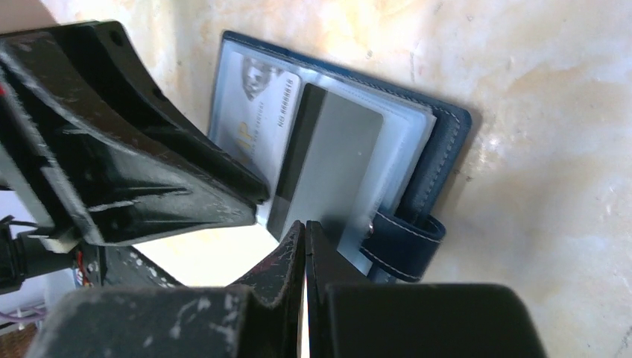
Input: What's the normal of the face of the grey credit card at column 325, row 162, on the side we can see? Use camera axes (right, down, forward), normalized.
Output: x=-0.67, y=0.09, z=-0.73
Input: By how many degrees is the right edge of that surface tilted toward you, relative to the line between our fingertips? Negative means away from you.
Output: 43
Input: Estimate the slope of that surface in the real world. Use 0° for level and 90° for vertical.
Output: 4°
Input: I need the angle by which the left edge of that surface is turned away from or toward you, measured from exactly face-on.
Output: away by 41°
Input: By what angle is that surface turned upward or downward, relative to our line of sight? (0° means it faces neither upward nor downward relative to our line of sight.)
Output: down by 4°
